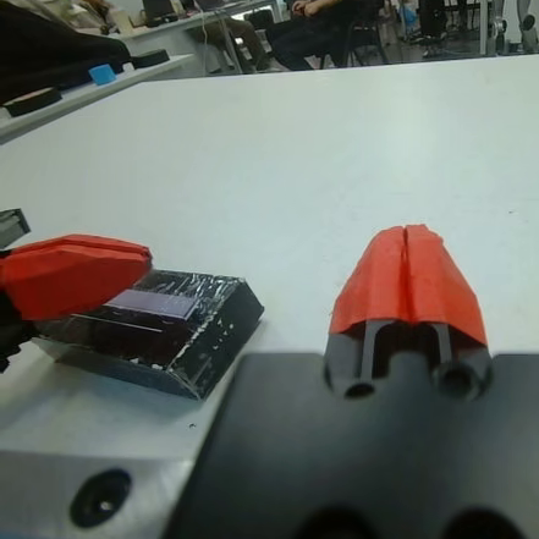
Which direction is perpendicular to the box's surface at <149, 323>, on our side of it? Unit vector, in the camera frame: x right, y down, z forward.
[-0.38, -0.72, -0.58]

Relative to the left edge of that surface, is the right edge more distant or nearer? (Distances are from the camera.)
nearer

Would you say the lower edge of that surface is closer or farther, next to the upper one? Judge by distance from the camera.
closer

